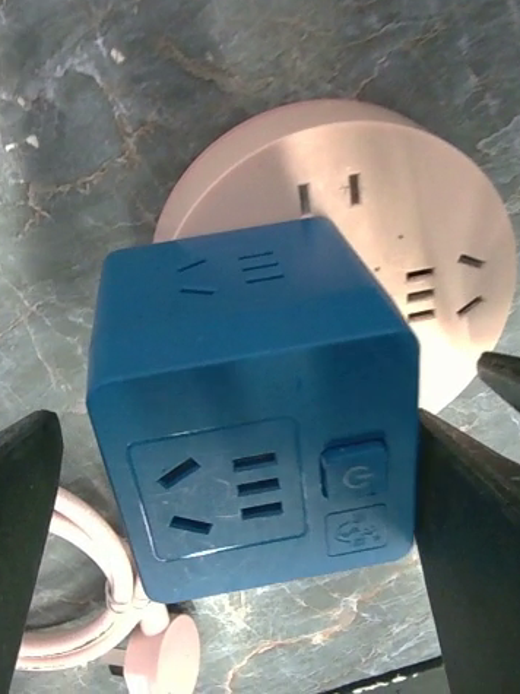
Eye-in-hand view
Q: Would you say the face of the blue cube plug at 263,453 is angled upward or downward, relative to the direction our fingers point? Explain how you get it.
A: Normal (right, down, forward): (0.16, 0.45, -0.88)
Fingers: (-0.03, -0.77, 0.63)
Result: Upward.
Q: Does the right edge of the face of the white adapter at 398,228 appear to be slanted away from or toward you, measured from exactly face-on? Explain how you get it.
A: Normal (right, down, forward): (0.17, 0.49, -0.86)
Result: Away from me.
